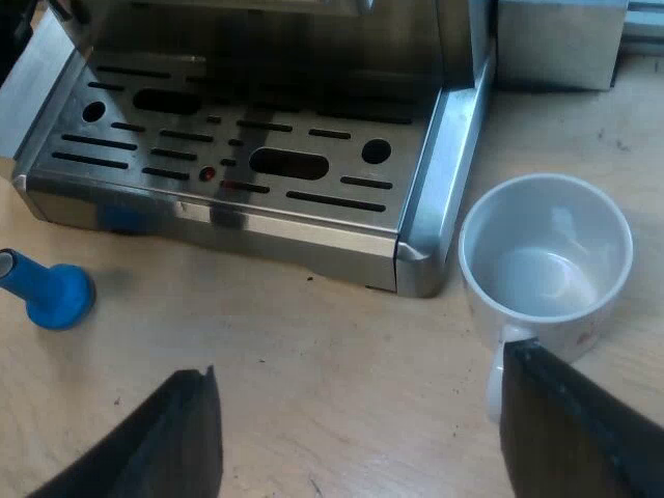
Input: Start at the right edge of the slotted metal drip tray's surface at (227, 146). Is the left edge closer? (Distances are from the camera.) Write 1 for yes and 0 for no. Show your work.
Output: Normal (right, down, forward): (-0.24, -0.41, -0.88)
Result: 0
